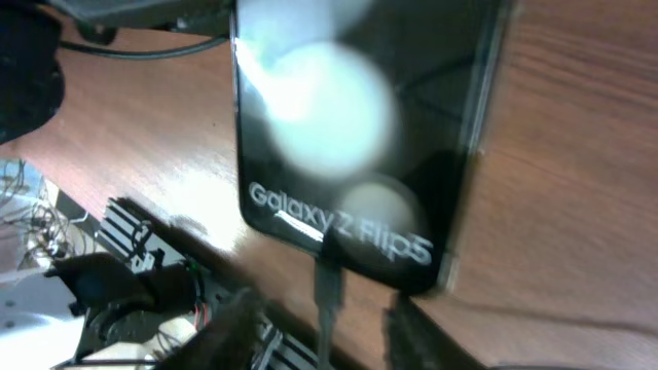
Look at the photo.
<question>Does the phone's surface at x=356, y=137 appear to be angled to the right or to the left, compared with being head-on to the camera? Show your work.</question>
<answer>Normal (right, down, forward): x=-0.51, y=0.30, z=-0.80
Result: Left.</answer>
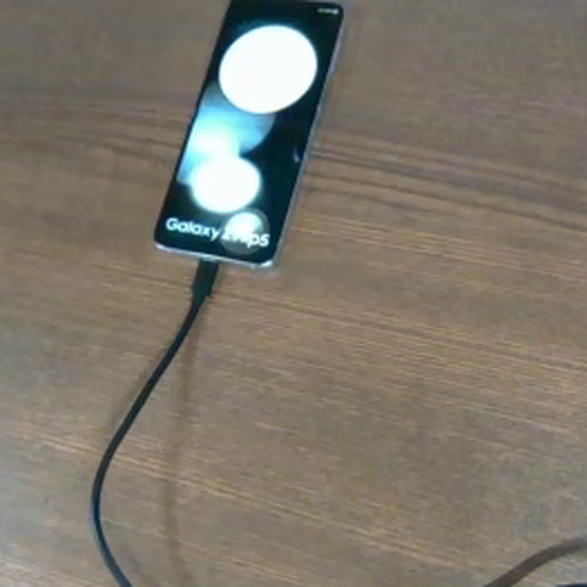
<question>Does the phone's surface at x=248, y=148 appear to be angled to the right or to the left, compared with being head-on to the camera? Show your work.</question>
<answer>Normal (right, down, forward): x=-0.16, y=-0.37, z=-0.92
Result: Left.</answer>
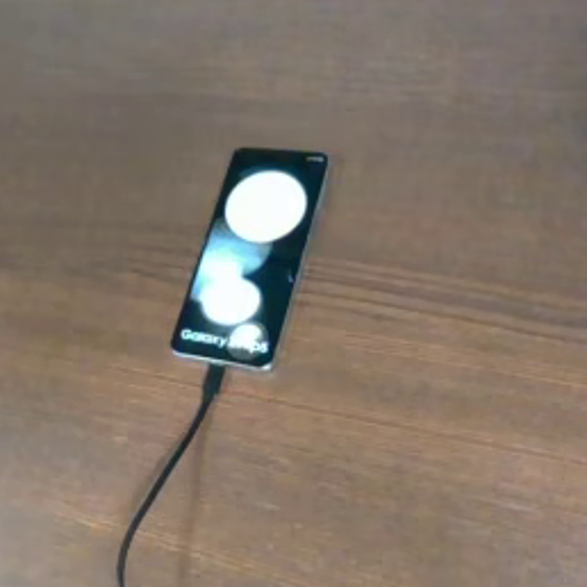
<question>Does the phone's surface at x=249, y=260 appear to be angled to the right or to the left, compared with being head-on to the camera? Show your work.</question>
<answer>Normal (right, down, forward): x=-0.17, y=-0.47, z=-0.86
Result: Left.</answer>
